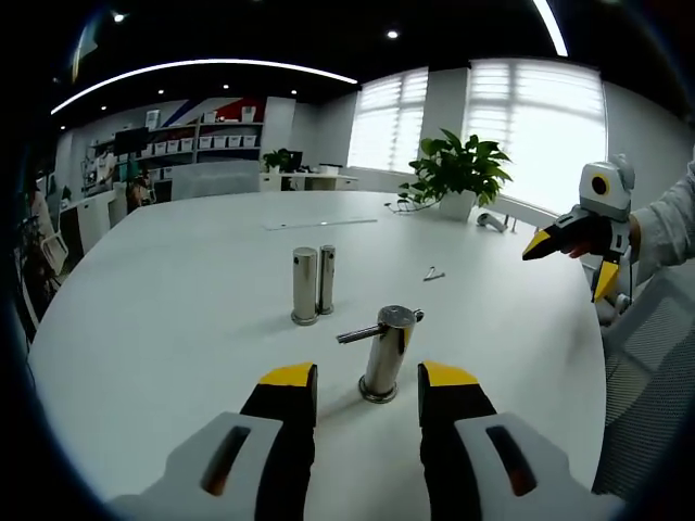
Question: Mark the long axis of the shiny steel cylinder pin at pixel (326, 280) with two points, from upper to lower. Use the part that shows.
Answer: (328, 245) and (325, 314)

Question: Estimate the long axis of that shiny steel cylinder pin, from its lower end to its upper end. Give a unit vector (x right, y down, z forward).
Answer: x=0.09, y=-0.92, z=-0.39

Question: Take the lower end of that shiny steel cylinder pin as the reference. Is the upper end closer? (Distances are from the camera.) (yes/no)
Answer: Yes

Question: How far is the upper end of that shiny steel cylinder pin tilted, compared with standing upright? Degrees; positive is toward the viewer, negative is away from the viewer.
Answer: 0

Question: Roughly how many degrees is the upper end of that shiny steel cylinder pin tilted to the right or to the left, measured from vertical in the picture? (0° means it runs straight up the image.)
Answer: 3 degrees to the right

